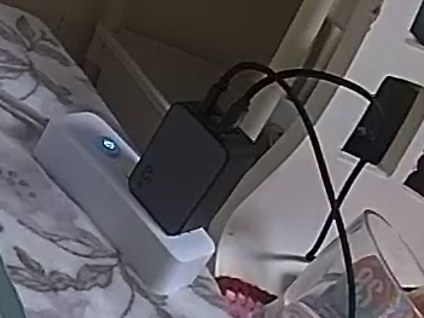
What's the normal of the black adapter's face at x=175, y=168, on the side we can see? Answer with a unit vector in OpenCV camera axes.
x=-0.46, y=0.14, z=-0.88
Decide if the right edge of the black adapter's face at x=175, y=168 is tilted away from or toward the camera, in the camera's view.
toward
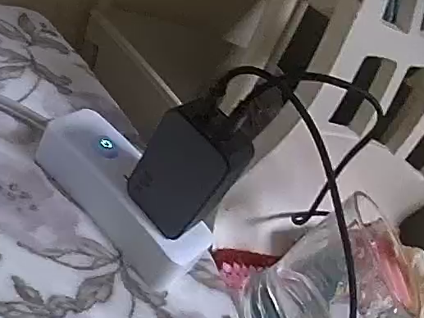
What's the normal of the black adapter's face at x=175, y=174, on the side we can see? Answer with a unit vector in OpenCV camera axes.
x=-0.43, y=0.30, z=-0.85
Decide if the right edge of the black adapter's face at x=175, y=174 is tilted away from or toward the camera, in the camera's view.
toward
